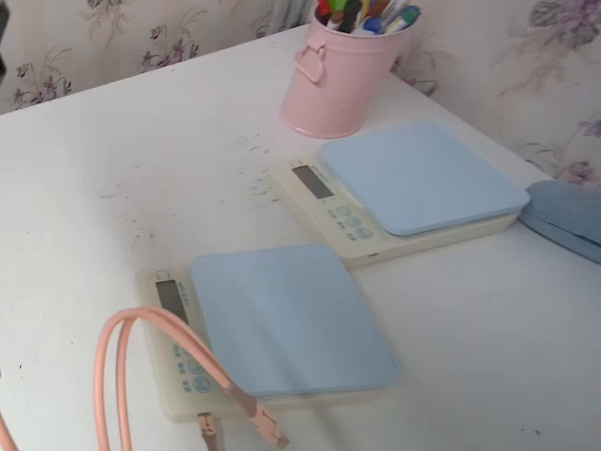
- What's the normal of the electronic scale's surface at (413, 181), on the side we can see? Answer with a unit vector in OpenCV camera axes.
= x=0.27, y=-0.66, z=-0.70
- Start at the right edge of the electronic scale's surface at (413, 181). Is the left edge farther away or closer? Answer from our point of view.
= closer
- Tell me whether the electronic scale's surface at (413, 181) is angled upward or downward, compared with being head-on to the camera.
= up
